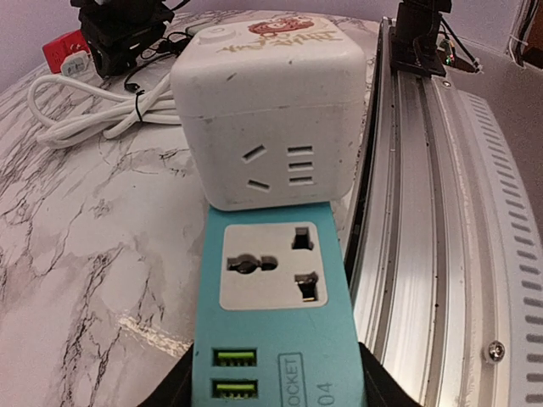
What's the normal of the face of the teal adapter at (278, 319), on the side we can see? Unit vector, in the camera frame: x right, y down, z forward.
[-0.05, -0.68, -0.73]

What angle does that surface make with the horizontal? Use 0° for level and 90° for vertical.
3°

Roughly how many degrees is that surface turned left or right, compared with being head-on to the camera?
2° left

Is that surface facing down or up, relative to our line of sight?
Up

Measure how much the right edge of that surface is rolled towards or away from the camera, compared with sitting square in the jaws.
1° towards the camera

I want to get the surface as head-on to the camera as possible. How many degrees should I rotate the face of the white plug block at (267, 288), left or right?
Turn it 3° right

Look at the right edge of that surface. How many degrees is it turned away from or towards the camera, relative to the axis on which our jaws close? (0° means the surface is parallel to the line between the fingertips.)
0°

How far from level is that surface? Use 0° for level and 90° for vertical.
3°

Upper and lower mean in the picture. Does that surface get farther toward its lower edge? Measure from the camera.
No

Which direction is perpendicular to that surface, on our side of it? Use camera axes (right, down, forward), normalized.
[-0.04, -0.68, -0.73]

